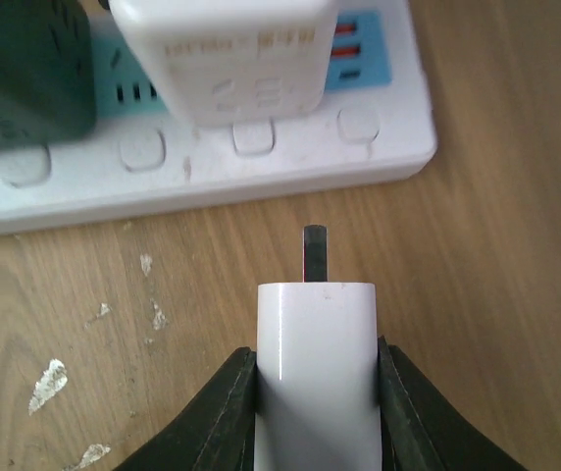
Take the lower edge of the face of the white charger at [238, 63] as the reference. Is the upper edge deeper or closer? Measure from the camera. closer
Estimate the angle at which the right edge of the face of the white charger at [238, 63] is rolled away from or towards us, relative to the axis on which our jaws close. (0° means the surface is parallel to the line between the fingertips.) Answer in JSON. {"direction": "away", "degrees": 9}
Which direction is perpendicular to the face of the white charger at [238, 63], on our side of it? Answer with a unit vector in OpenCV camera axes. [0.14, 0.98, -0.17]
